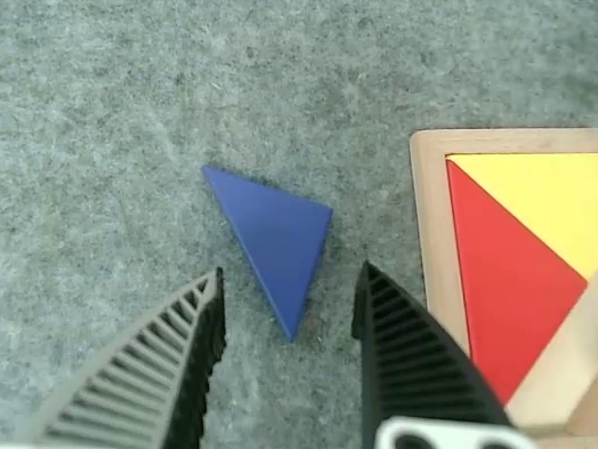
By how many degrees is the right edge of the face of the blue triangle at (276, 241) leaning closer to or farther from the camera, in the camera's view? farther by 6°
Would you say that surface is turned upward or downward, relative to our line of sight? up
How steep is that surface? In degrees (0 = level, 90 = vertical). 3°
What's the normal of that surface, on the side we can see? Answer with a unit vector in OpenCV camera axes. (0.14, -0.19, -0.97)
